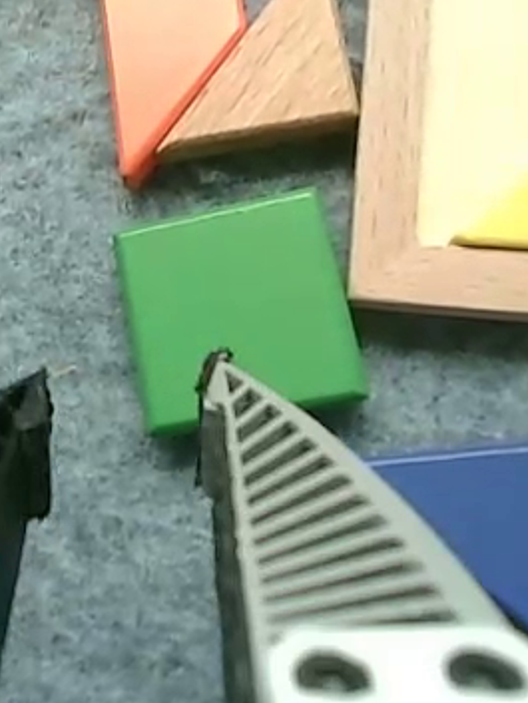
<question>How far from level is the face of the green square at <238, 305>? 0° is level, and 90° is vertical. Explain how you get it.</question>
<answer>Normal (right, down, forward): x=-0.03, y=-0.15, z=-0.99
Up: x=-0.05, y=-0.14, z=-0.99
Result: 1°</answer>
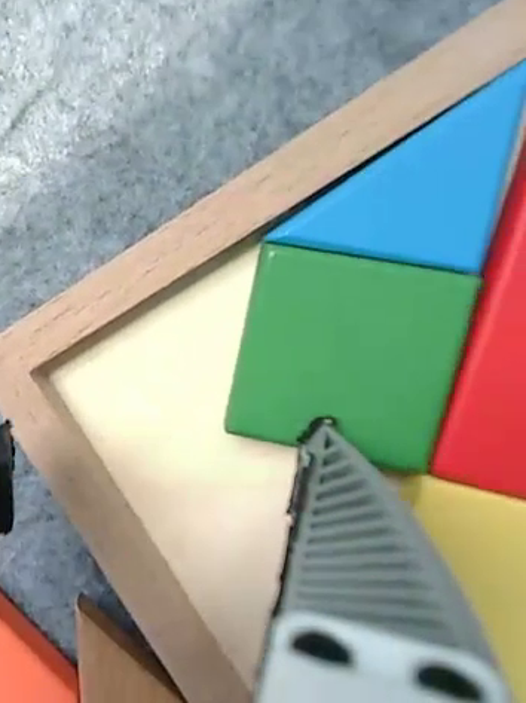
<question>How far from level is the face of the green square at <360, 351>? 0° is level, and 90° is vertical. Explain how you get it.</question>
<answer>Normal (right, down, forward): x=0.08, y=0.18, z=-0.98
Up: x=0.07, y=0.17, z=-0.98
Result: 1°</answer>
